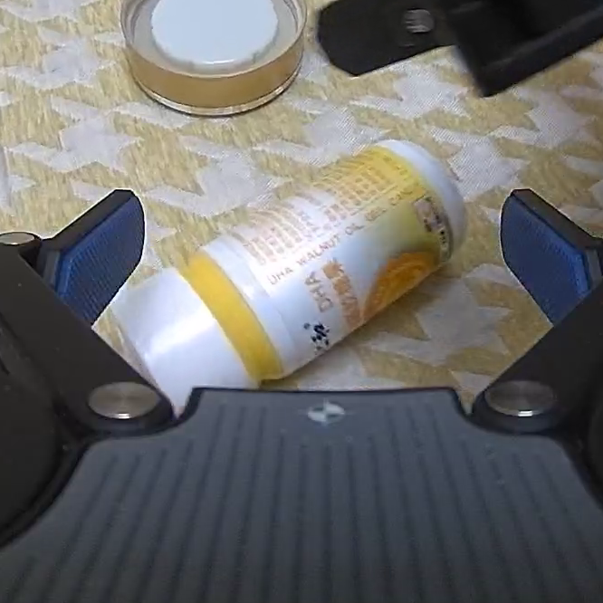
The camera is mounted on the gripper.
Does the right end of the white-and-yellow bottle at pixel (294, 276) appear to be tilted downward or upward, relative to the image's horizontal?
upward
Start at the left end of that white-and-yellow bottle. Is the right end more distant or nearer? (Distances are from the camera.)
more distant
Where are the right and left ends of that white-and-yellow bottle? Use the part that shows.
(450, 174) and (135, 369)
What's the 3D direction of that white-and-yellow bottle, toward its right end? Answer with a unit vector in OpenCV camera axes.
x=0.81, y=-0.53, z=0.26
